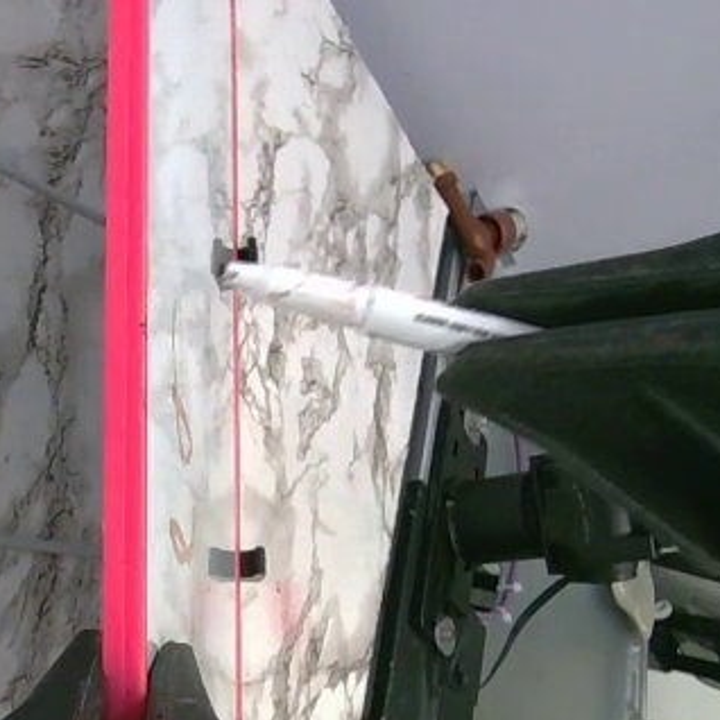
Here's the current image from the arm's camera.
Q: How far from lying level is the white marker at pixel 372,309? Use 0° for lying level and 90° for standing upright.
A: 43°
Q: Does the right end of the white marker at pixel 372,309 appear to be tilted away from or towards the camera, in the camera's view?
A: away from the camera
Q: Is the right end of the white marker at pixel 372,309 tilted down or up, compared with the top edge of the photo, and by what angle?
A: 13° down
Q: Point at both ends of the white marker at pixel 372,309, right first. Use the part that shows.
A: 532,346 and 219,274
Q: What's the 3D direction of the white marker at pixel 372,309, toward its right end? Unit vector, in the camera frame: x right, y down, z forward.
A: x=0.95, y=0.23, z=0.22
